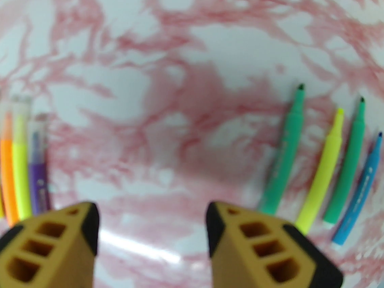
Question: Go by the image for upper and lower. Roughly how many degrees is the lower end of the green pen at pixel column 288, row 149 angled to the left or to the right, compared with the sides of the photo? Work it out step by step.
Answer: Ends: lower column 266, row 213; upper column 301, row 83
Result: 15 degrees to the left

